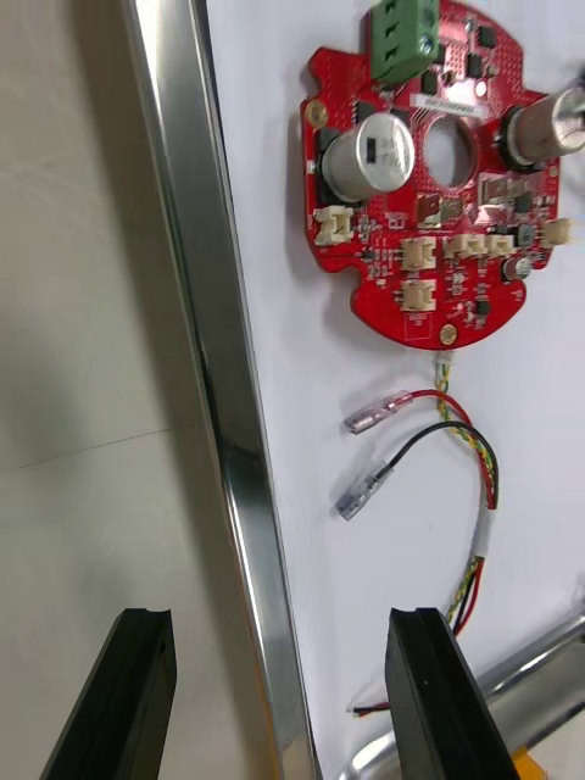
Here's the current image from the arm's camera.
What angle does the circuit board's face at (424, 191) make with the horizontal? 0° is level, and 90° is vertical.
10°
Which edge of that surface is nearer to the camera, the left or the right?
left
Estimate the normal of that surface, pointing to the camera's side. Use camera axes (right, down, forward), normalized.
x=0.41, y=0.14, z=-0.90
